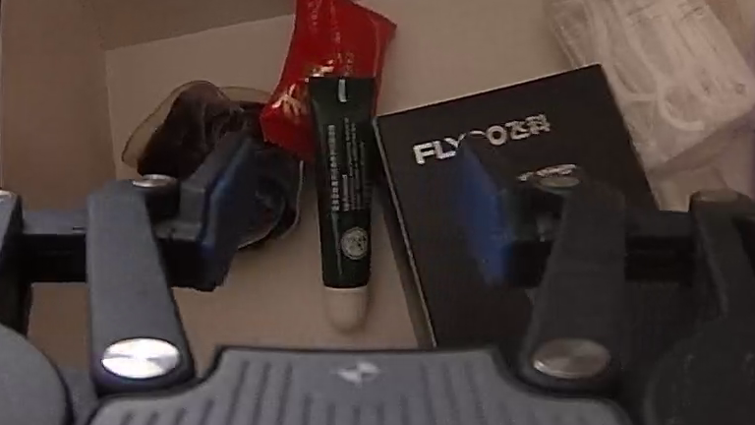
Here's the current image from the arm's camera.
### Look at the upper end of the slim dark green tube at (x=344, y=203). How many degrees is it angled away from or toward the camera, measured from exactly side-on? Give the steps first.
Ends: upper (x=339, y=76); lower (x=349, y=330)
Axis, lower to upper (right, down, forward): [-0.04, -0.99, -0.10]
Result: Toward by 5°

